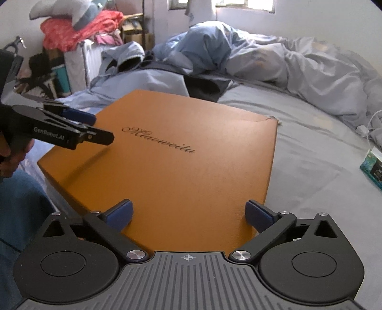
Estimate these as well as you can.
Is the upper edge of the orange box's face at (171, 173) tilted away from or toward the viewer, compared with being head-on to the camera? away
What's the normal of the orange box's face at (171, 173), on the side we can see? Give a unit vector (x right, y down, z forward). [0.00, -0.74, -0.68]
